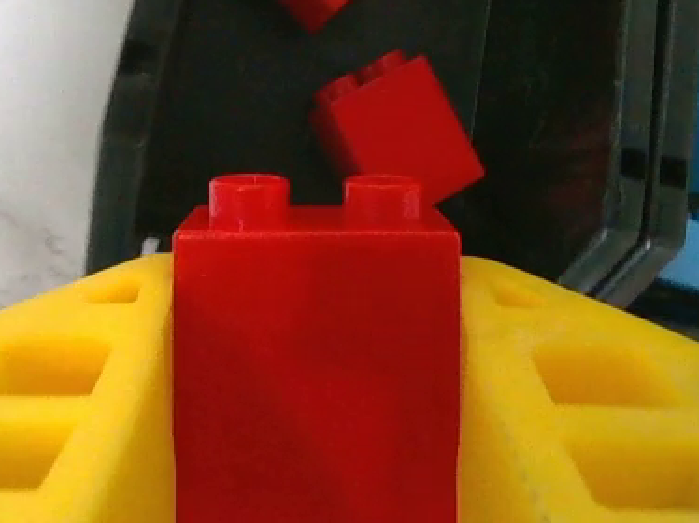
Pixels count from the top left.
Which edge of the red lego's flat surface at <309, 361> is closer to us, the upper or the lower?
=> Upper.
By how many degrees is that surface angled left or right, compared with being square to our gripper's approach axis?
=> 1 degree right.
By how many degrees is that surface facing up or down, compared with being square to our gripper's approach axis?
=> 29 degrees up.
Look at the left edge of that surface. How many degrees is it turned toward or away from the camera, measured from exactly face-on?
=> 0 degrees.
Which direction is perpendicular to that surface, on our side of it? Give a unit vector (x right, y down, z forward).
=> (0.06, 0.27, -0.96)
